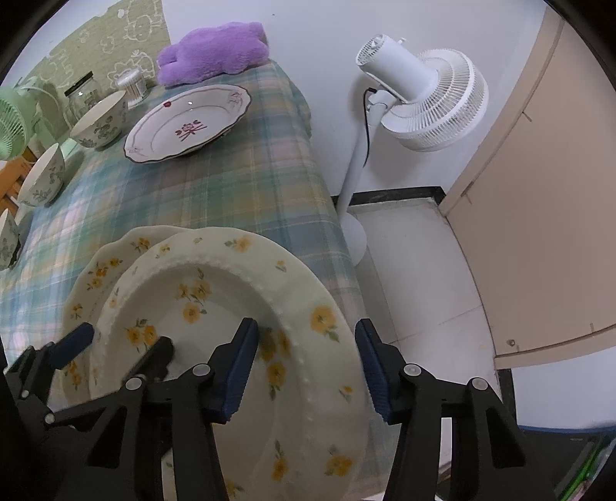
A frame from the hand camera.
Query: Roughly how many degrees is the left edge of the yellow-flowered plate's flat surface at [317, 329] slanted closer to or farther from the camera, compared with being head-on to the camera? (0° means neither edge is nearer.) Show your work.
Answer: Normal (right, down, forward): [-0.17, -0.44, -0.88]
Result: 8 degrees farther
